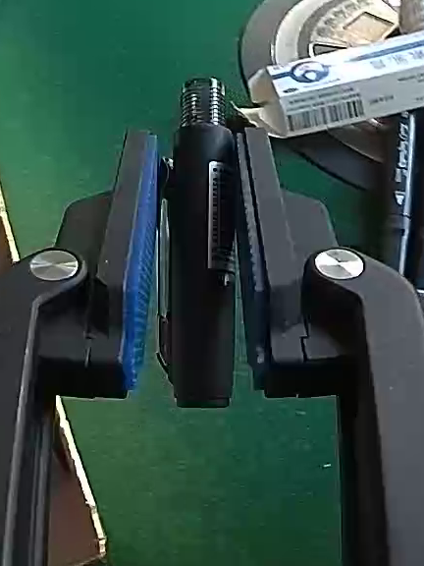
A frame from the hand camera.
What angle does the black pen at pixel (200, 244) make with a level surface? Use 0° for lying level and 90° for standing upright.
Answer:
27°
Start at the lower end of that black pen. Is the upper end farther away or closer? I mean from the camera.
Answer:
farther away
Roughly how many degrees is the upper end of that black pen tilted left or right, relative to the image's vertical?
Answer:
1° right
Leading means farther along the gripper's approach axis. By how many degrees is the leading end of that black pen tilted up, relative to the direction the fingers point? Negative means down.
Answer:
44
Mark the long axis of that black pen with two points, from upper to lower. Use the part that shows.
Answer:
(204, 78) and (196, 408)
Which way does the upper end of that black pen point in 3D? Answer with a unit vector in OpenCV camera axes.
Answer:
(0.01, -1.00, 0.07)
